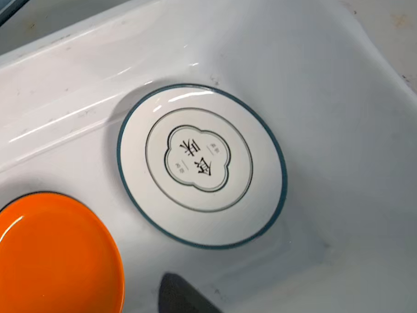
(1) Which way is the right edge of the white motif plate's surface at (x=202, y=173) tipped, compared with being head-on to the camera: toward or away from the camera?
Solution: Away
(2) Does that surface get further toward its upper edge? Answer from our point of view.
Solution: Yep
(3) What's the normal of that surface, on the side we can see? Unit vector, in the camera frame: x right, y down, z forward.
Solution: x=0.41, y=-0.23, z=-0.88
